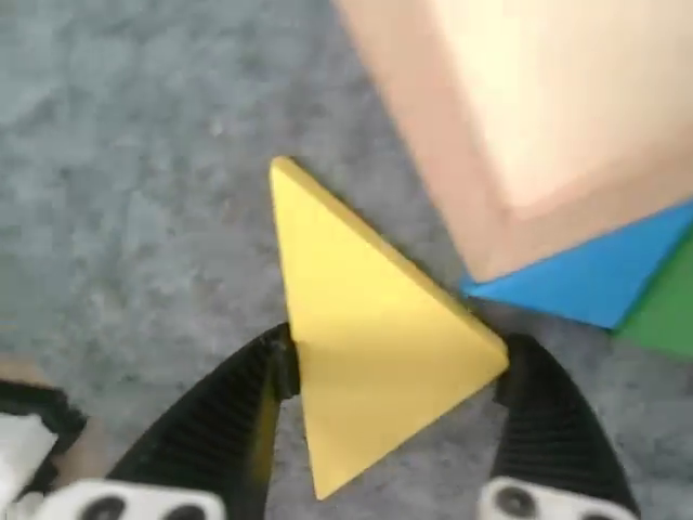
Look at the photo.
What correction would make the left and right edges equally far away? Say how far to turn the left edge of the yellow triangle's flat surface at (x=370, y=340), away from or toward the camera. Turn it 8° toward the camera.
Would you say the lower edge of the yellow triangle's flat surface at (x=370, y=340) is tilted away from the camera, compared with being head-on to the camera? Yep.
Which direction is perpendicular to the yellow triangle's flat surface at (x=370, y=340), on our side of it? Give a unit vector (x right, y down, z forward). [-0.15, 0.46, -0.88]
